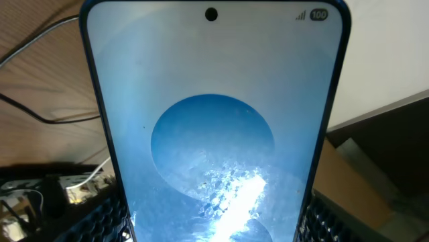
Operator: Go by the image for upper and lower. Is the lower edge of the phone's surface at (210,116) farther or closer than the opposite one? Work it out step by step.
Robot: Normal (right, down, forward): x=-0.04, y=0.40, z=-0.92
Result: Farther.
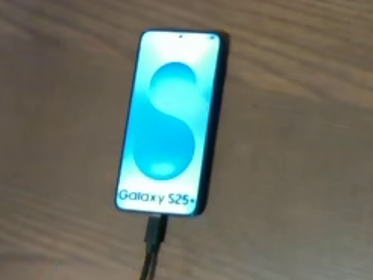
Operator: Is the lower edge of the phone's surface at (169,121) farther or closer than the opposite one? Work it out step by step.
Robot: Normal (right, down, forward): x=-0.53, y=-0.27, z=-0.81
Result: Closer.
